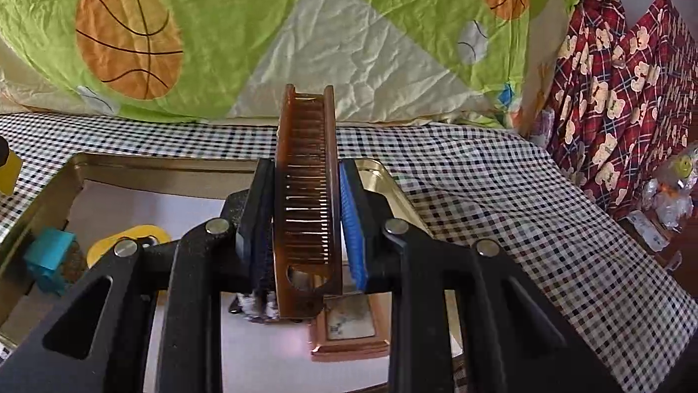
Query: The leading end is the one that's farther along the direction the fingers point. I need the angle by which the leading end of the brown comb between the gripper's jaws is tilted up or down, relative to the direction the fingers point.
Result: Up by 34 degrees
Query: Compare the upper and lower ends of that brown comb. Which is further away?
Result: The upper end
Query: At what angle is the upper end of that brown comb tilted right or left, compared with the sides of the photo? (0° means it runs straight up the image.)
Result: 0 degrees
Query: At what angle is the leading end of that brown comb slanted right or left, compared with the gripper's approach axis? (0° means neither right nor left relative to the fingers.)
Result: 0 degrees
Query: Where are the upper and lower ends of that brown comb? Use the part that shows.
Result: column 307, row 84 and column 306, row 318
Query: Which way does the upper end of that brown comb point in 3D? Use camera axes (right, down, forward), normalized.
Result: (-0.07, -0.93, 0.35)
